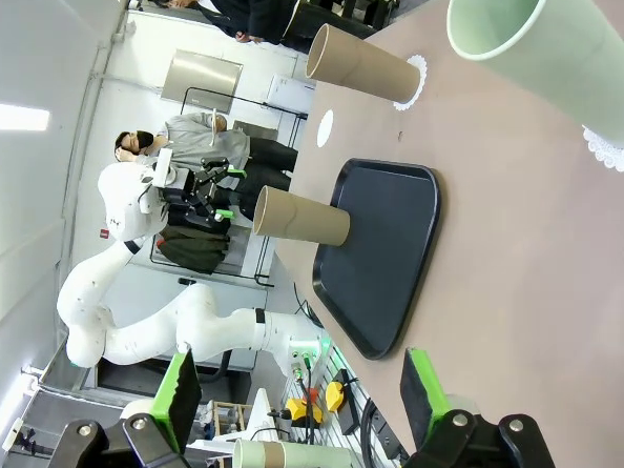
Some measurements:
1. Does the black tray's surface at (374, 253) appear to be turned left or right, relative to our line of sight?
Left
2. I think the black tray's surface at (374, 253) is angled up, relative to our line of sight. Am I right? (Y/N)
Y
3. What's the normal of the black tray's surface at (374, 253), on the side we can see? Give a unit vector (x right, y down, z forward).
x=-0.93, y=-0.20, z=-0.32
